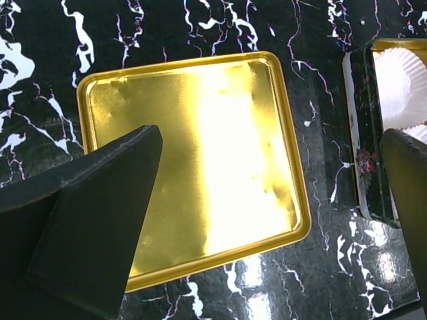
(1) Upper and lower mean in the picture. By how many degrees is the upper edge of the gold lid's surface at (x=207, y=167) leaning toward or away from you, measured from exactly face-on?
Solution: toward me by 3°
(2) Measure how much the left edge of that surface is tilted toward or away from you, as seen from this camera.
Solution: toward me by 8°
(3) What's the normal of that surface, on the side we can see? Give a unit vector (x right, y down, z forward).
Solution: (0.16, 0.04, -0.99)
